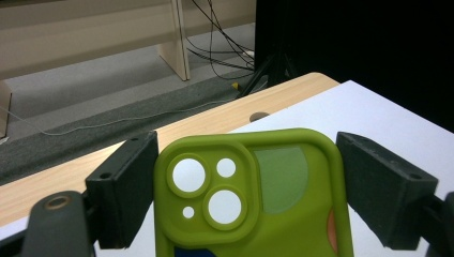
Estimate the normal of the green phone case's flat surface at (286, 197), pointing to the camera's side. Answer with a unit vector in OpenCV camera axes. (0.00, -0.08, -1.00)
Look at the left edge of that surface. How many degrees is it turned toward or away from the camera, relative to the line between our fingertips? 0°.
